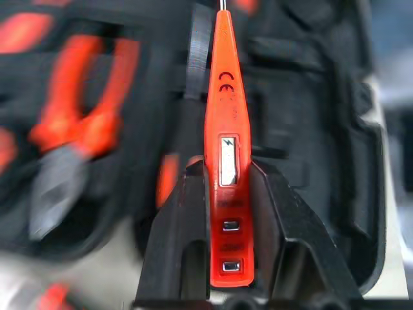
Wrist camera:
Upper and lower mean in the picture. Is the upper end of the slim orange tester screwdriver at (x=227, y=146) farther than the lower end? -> yes
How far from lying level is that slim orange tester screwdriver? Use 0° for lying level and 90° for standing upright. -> 13°
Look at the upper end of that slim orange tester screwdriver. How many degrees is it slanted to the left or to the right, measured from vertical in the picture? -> left by 2°
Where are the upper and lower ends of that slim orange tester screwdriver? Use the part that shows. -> (x=222, y=0) and (x=232, y=287)
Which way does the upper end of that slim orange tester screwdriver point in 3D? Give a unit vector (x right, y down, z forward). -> [-0.02, -0.99, 0.15]
